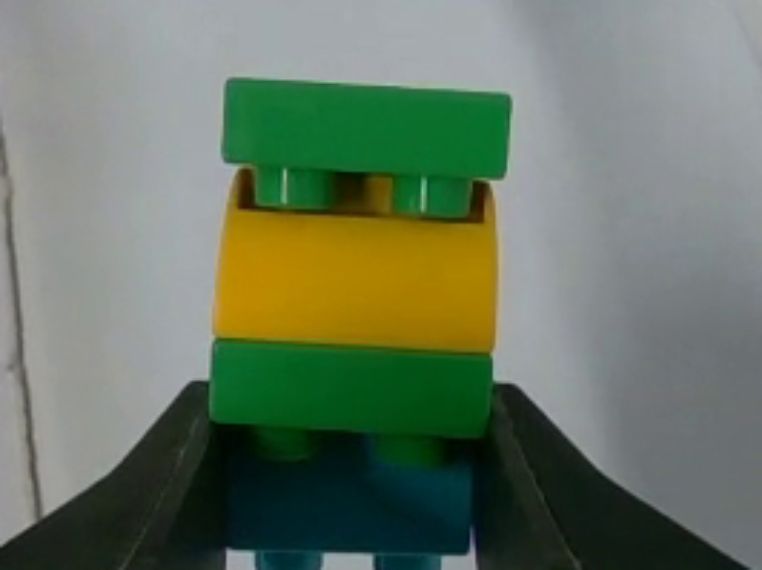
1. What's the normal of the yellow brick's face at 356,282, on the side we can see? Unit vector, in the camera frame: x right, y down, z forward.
[0.03, -0.07, -1.00]
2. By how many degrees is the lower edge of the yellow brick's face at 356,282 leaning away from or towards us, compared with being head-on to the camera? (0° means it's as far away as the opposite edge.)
4° towards us
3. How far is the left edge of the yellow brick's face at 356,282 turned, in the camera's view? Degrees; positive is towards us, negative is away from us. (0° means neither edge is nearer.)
0
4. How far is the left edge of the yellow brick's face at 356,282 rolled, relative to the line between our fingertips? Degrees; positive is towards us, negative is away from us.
1
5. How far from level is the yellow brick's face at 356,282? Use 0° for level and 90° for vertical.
38°
